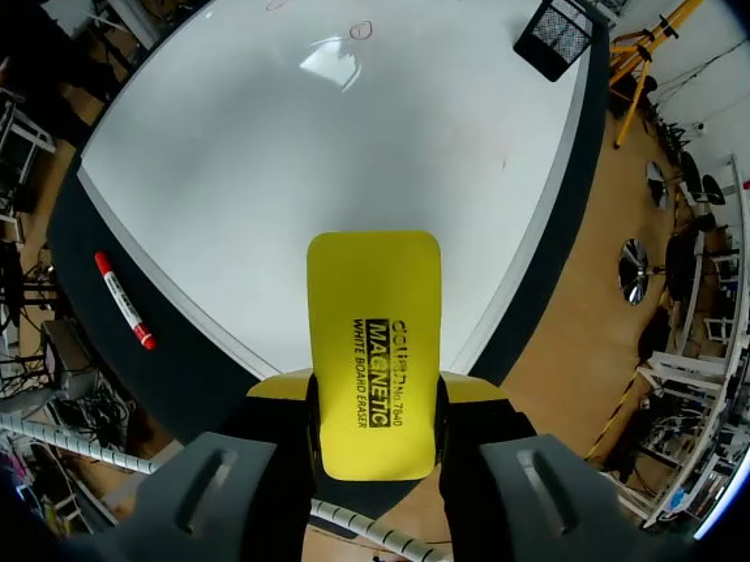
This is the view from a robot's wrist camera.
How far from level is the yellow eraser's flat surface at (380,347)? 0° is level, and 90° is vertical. 3 degrees
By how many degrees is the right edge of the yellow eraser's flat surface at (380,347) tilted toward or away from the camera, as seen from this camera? Away by 1 degree
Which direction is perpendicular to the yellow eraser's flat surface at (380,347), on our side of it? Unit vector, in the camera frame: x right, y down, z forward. x=0.00, y=-0.04, z=-1.00
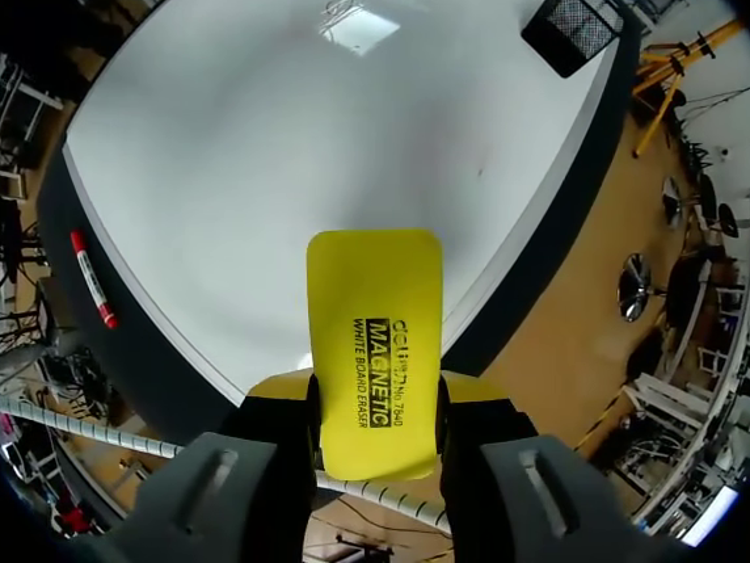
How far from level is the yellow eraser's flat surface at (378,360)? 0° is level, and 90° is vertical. 4 degrees
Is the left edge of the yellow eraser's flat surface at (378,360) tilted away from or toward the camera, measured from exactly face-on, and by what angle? Away by 1 degree
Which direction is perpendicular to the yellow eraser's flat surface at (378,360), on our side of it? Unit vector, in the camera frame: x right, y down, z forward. x=-0.03, y=0.07, z=-1.00
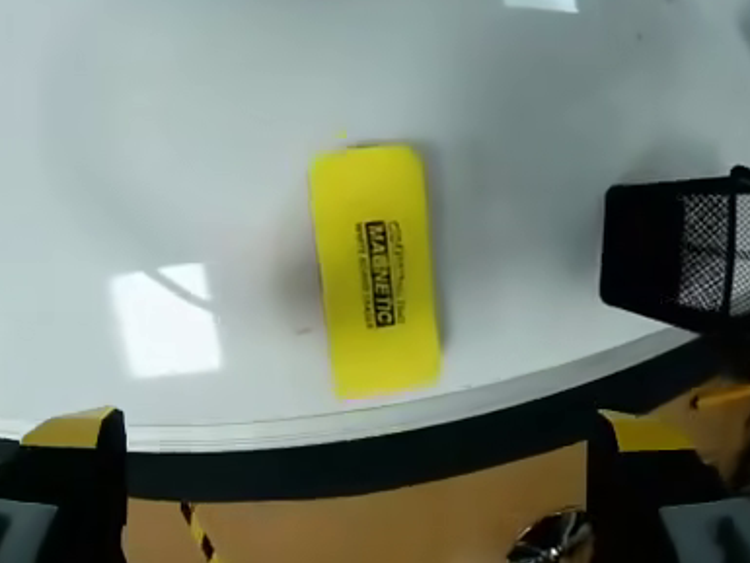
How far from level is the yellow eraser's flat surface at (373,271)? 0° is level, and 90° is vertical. 1 degree
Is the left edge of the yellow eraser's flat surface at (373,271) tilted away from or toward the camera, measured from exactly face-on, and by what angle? Toward by 6 degrees
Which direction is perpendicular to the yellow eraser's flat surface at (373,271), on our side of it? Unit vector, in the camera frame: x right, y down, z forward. x=0.11, y=0.14, z=-0.98
